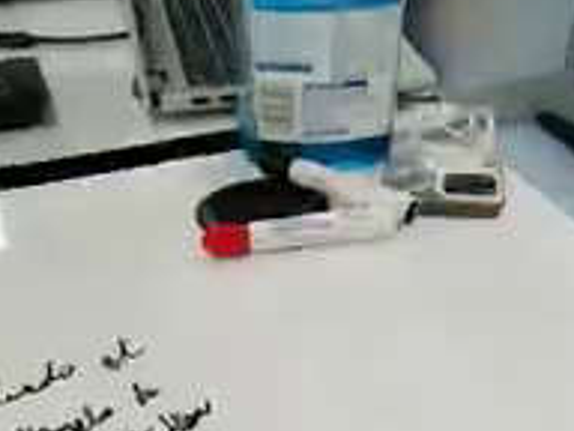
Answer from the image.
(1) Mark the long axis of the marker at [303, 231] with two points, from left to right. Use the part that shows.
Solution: [201, 244] and [408, 218]
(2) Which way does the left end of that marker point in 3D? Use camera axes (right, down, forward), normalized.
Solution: (-0.98, 0.11, -0.18)
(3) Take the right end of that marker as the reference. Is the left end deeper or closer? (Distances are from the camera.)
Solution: Closer.
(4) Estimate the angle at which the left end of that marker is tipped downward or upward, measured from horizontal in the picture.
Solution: Downward by 7 degrees.
